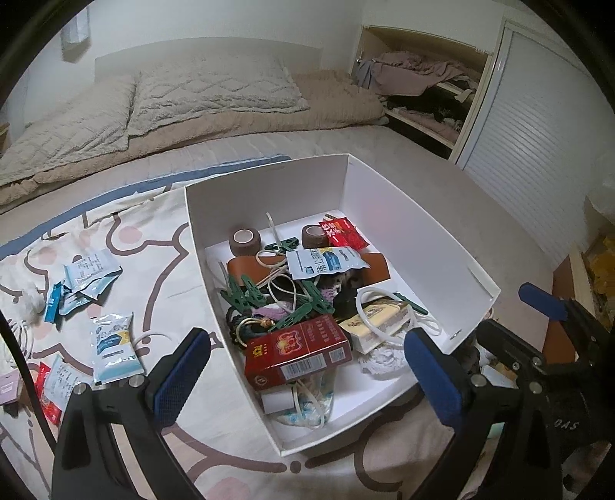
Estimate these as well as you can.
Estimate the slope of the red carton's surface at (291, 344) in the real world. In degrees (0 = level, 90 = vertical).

40°.

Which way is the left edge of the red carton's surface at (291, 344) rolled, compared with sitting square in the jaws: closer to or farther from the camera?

Farther.

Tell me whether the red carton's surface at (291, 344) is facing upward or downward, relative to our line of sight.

Up.

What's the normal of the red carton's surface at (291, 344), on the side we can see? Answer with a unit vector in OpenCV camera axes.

(-0.28, -0.93, -0.22)

